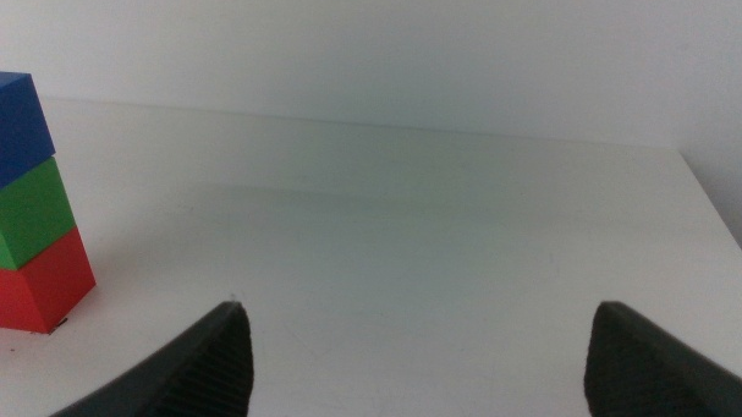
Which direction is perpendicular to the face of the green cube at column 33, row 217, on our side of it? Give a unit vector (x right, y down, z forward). [0.95, 0.18, -0.23]
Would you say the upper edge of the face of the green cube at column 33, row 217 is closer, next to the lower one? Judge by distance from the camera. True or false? true
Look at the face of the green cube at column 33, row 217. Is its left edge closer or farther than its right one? closer
